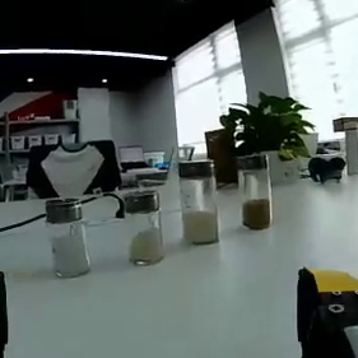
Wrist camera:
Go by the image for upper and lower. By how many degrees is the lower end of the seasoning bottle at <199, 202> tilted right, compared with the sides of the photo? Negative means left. 4
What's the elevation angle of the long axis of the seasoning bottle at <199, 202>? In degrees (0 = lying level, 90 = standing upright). 89 degrees.
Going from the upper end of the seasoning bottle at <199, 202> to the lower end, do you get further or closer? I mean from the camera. Further.
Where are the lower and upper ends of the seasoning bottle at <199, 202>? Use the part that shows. <201, 244> and <195, 161>
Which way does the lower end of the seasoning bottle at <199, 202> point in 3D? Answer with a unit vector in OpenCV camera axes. x=0.09, y=0.99, z=0.10
